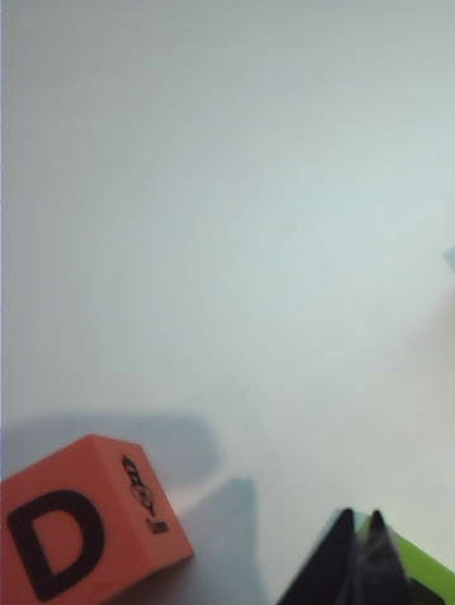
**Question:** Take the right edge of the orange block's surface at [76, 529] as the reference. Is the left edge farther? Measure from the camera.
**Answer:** Yes

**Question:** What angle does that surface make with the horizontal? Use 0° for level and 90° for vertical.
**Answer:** 1 degree

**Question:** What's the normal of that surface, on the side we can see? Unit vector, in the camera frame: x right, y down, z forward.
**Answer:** x=-0.17, y=-0.33, z=-0.93

